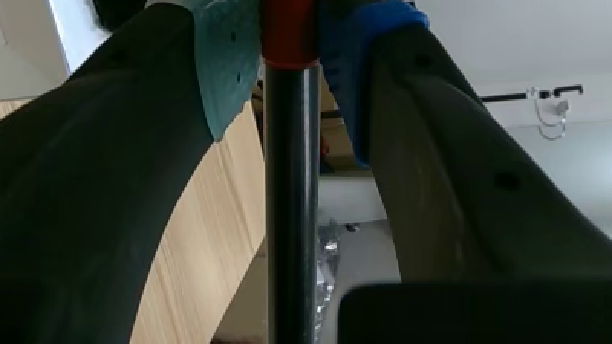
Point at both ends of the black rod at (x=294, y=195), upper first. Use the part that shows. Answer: (x=297, y=66) and (x=290, y=343)
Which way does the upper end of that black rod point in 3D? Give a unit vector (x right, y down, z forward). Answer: x=0.02, y=-0.81, z=-0.59
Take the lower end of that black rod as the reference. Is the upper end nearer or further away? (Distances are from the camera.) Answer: Nearer
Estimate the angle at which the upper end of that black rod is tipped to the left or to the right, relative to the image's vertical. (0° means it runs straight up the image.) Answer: Right by 2°
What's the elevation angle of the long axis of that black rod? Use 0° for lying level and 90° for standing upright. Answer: 13°
